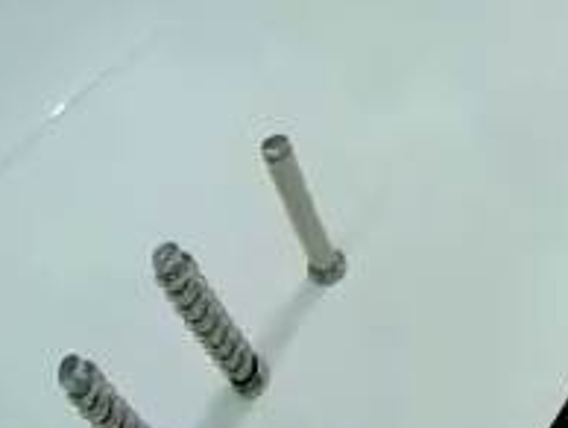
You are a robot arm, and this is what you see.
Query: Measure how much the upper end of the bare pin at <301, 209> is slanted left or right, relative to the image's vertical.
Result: 23° left
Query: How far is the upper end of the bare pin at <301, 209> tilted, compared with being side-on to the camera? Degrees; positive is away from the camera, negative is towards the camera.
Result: -38
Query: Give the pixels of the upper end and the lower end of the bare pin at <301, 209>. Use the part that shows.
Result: <272, 135> and <334, 281>
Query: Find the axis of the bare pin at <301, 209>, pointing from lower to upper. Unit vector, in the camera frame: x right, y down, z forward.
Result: [-0.33, -0.73, -0.60]
